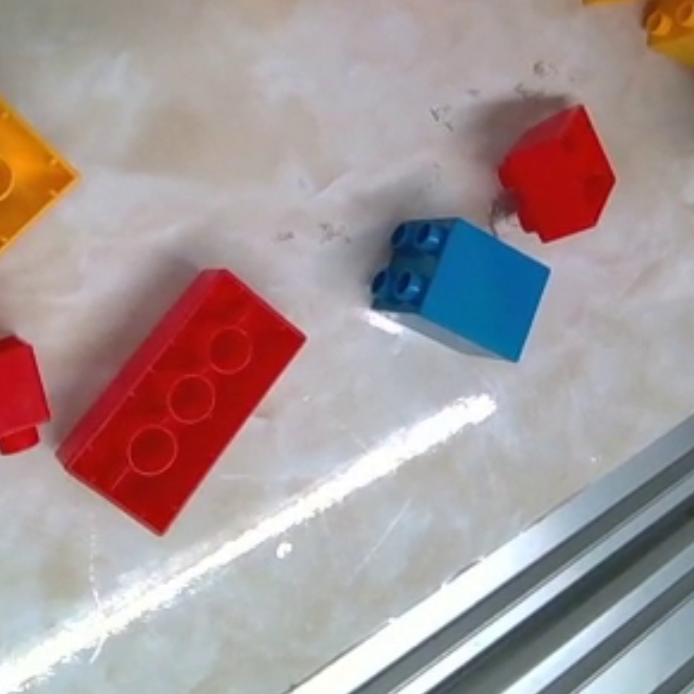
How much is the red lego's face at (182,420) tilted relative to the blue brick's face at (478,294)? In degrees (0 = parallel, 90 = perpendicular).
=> 2 degrees
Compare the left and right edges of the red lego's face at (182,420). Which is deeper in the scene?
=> Right
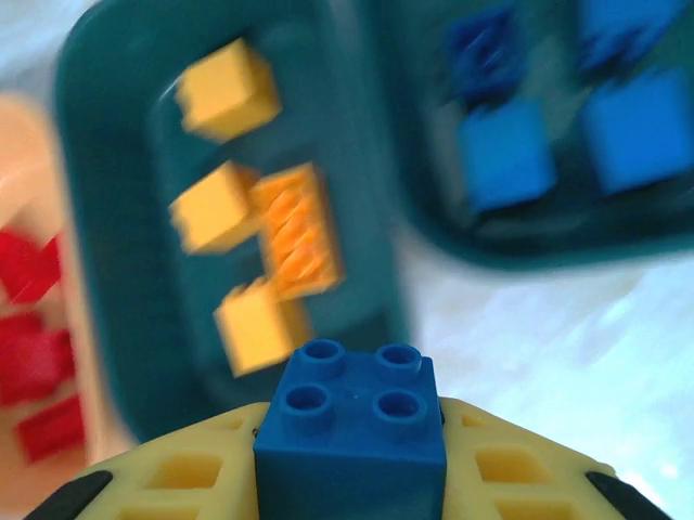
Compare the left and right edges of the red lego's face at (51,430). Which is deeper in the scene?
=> Left
